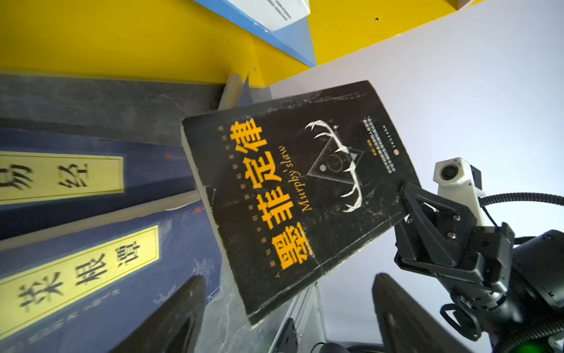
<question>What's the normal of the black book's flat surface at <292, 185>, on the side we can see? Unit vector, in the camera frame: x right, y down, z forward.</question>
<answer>[0.34, -0.27, -0.90]</answer>
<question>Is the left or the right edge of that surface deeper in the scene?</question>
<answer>right</answer>
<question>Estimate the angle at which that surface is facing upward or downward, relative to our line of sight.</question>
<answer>up by 15°</answer>
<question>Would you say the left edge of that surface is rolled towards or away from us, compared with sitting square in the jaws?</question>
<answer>towards</answer>
